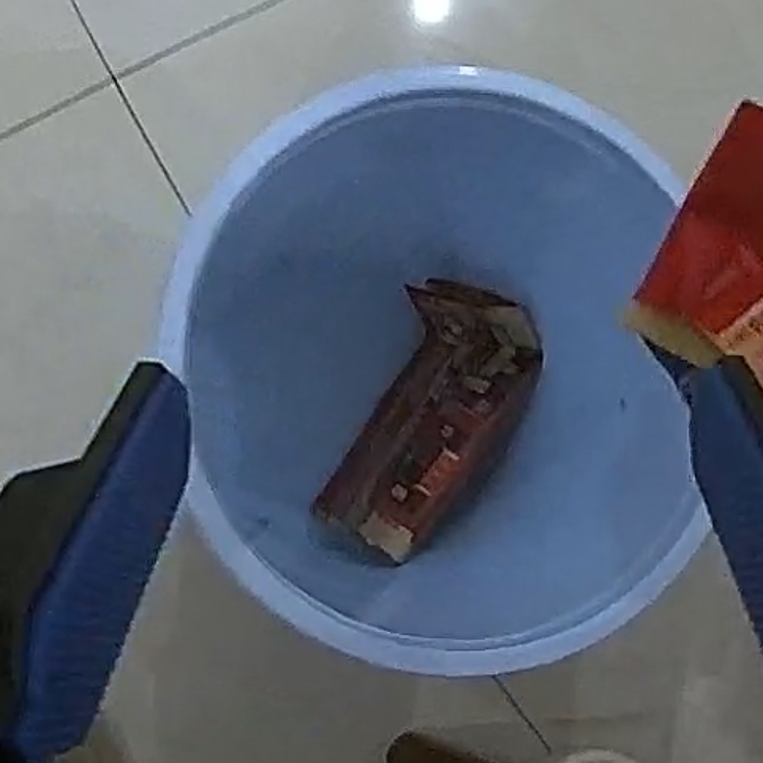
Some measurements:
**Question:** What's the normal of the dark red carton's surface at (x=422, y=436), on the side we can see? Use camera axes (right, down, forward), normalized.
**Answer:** (-0.02, -0.29, -0.96)

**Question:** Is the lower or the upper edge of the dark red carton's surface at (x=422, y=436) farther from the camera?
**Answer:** Upper

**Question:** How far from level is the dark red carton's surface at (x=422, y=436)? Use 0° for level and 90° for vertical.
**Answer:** 19°

